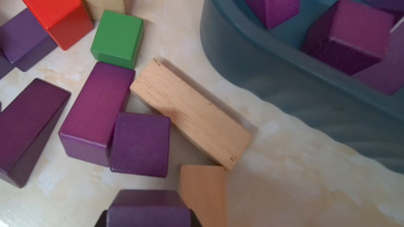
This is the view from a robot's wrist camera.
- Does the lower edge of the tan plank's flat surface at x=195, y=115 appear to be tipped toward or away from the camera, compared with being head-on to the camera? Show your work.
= Normal (right, down, forward): [0.21, -0.22, -0.95]
Result: toward the camera
